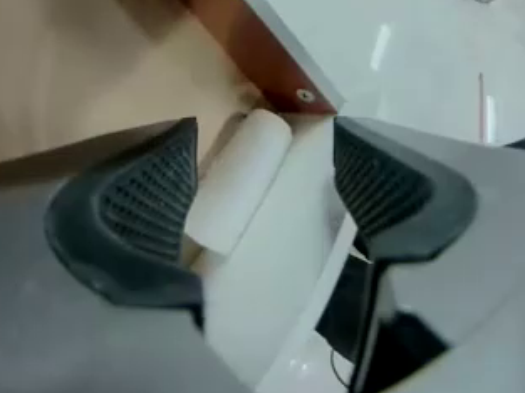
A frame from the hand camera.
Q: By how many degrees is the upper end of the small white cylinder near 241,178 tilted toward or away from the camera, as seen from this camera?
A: 5 degrees away from the camera
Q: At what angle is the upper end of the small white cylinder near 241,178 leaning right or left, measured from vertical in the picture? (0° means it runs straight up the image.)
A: 33 degrees right
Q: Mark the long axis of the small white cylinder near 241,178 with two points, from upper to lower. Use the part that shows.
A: 278,117 and 198,242
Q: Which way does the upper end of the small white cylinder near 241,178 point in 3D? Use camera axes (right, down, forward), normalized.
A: x=0.50, y=-0.86, z=0.06
